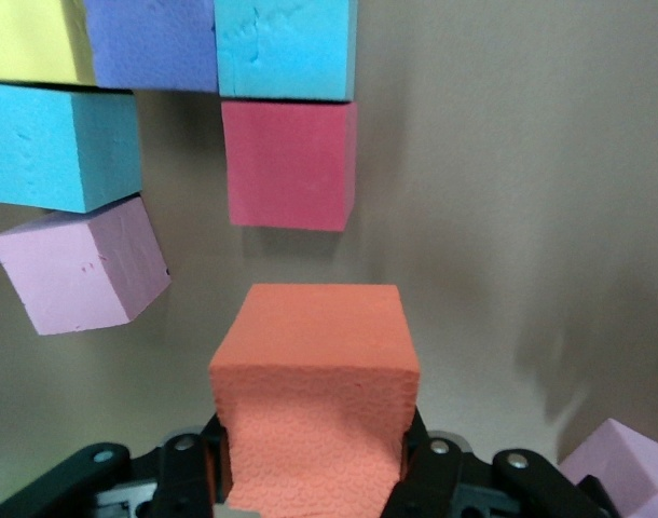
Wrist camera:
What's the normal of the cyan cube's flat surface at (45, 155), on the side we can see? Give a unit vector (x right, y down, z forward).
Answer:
(-0.07, 0.34, -0.94)
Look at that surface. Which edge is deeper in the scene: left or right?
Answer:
left
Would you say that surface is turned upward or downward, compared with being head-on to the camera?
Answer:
down
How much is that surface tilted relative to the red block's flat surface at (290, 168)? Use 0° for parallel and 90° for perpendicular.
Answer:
3°
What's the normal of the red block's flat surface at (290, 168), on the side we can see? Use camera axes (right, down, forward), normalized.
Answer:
(-0.13, 0.36, -0.92)
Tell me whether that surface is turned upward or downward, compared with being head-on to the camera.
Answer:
down
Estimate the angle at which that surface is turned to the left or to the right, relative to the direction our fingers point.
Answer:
left by 5°
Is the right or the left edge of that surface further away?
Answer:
left
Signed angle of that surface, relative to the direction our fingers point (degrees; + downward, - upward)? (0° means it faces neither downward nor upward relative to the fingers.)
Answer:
17
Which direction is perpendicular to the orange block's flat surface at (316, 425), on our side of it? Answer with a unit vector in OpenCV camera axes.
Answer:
(-0.06, 0.34, -0.94)
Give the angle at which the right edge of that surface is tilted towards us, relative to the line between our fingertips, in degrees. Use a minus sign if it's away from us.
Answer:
1
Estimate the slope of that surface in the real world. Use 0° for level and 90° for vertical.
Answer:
4°
